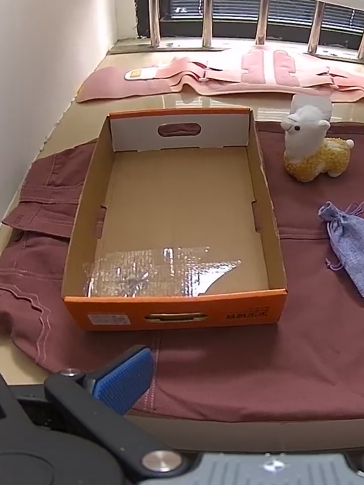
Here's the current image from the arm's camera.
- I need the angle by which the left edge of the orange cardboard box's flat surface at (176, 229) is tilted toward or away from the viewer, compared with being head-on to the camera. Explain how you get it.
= Normal (right, down, forward): (-0.06, -0.62, -0.78)
Result: Away by 5°.
